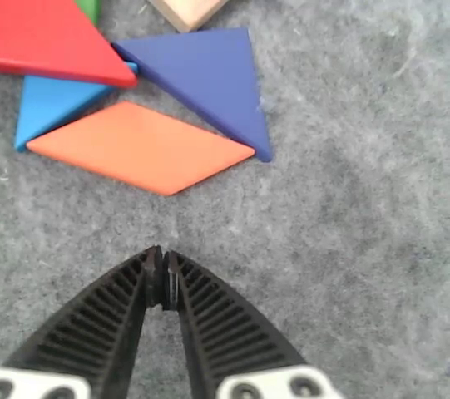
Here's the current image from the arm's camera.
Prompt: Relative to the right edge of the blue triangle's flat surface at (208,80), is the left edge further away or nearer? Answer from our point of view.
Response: Nearer.

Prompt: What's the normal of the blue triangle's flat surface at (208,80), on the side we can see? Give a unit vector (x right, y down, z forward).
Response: x=0.31, y=-0.04, z=-0.95

